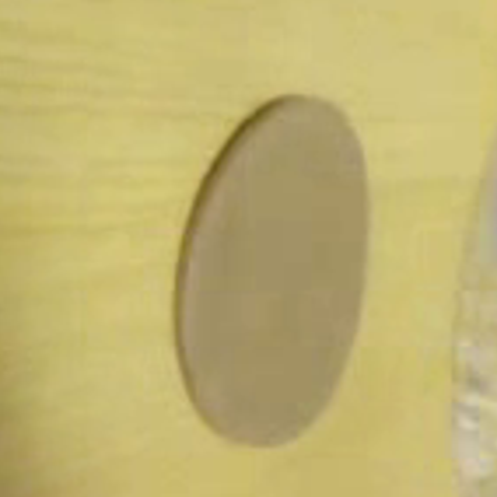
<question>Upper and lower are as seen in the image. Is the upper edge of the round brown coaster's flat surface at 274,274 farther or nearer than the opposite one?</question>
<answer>nearer</answer>
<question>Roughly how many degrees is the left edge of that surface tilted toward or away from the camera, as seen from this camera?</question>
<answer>toward by 57°</answer>
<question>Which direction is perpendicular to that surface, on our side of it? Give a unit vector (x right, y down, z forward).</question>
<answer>[0.81, 0.14, -0.57]</answer>
